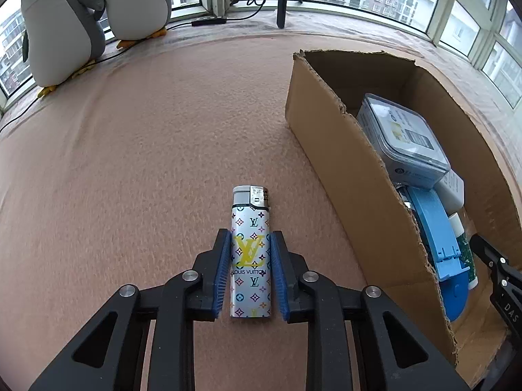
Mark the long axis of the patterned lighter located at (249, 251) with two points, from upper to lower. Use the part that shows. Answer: (249, 185) and (250, 317)
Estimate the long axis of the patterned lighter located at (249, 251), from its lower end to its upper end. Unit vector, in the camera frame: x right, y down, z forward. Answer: (-0.02, -0.94, 0.33)
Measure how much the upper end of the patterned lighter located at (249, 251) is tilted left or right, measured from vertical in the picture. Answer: 0°.
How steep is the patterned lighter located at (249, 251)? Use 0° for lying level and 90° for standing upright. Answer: 6°.
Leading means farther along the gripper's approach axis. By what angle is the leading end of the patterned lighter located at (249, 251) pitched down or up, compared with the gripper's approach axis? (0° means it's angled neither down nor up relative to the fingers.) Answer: Up by 51°.
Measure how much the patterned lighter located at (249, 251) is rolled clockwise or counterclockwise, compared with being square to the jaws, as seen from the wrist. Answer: 0°.
